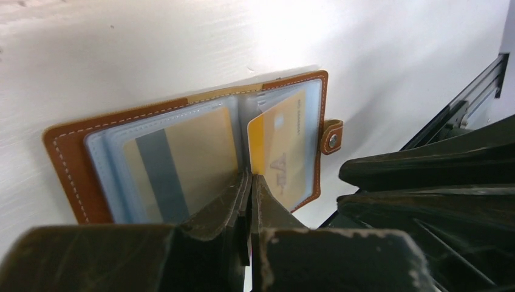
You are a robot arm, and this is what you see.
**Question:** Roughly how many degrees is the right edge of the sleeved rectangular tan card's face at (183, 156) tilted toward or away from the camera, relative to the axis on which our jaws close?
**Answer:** 39° away.

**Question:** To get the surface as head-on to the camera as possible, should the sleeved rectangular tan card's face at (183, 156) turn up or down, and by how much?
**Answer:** Turn it 17° up.

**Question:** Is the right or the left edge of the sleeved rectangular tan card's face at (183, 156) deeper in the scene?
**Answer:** Right.

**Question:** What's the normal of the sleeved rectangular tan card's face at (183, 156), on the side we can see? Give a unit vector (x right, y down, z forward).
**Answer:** x=0.61, y=0.24, z=-0.76

